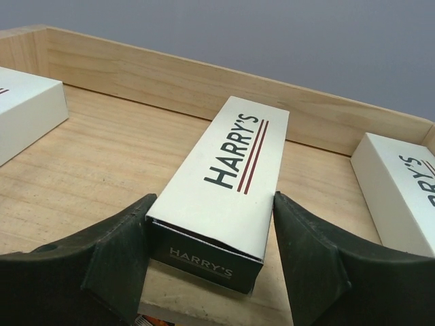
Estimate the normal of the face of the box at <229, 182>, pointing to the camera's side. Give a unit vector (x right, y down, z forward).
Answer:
(0.17, -0.80, -0.58)
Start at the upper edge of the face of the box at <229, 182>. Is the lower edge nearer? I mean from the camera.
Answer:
Yes
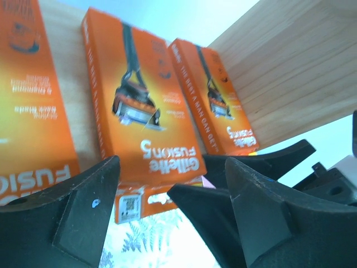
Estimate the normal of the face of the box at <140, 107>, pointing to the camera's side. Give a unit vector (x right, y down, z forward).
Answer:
(0.65, -0.40, -0.65)
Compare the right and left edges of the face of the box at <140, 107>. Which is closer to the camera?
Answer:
Left
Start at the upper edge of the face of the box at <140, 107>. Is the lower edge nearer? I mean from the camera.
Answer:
Yes
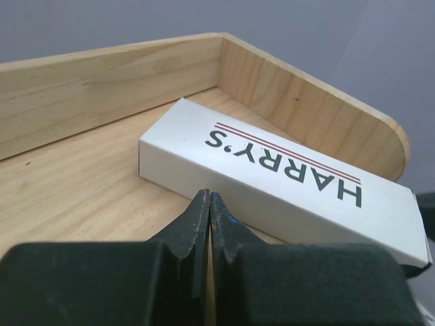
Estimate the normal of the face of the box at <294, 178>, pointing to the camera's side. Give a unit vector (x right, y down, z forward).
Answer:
(0.18, -0.68, -0.71)
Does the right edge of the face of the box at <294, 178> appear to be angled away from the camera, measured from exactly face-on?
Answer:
Yes
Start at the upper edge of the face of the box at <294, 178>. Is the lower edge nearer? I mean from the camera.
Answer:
Yes
